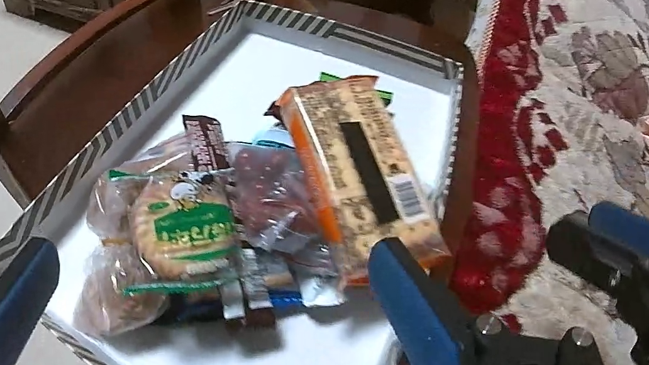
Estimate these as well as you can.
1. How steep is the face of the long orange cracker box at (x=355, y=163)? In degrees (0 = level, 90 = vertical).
11 degrees
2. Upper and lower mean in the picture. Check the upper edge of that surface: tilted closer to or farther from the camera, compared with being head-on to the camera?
Farther from the camera
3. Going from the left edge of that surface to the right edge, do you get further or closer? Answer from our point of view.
Further
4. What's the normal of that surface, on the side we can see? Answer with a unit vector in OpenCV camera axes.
[0.20, -0.41, -0.89]
